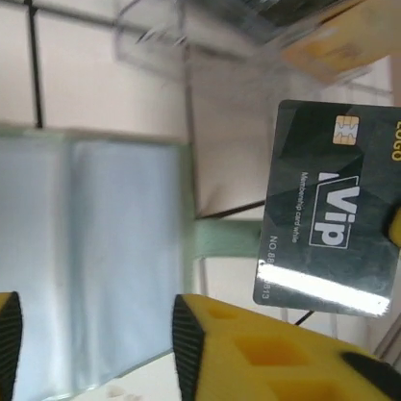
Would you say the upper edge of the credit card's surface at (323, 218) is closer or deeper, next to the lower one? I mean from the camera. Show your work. Normal (right, down, forward): (0.02, 0.17, -0.98)
Result: closer
